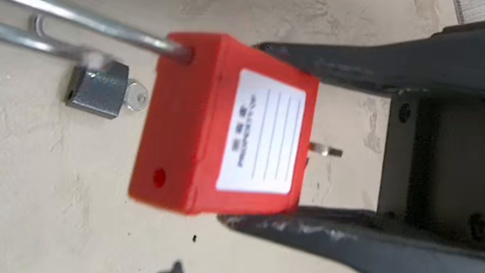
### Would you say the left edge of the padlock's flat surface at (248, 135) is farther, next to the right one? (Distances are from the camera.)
Nope.

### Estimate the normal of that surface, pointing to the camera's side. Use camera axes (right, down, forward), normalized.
(0.74, 0.14, -0.66)

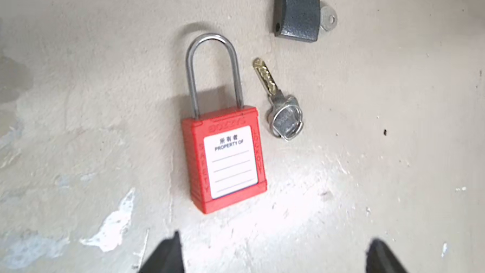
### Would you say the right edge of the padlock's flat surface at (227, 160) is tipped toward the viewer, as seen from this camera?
Nope.

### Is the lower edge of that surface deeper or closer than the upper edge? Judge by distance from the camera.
Deeper.

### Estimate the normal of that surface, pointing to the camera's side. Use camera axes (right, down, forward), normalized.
(0.42, 0.14, -0.90)

